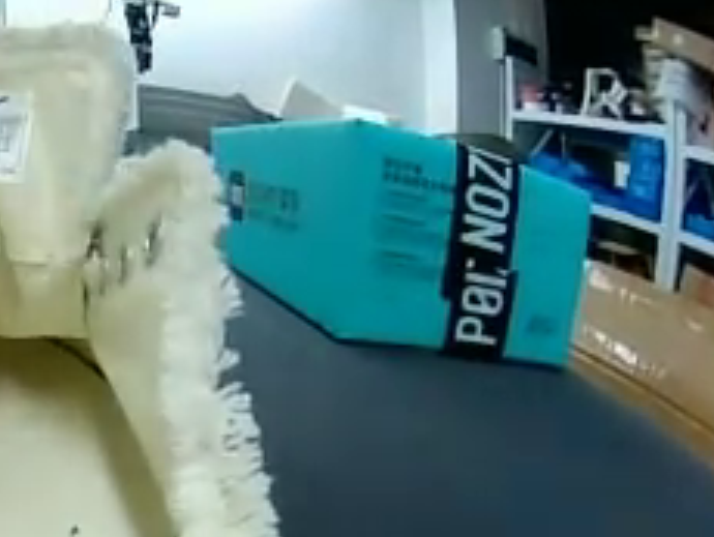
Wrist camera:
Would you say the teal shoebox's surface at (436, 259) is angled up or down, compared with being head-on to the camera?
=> down
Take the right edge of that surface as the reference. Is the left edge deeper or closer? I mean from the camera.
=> closer
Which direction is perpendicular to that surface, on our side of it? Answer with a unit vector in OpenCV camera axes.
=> (0.44, 0.21, -0.87)
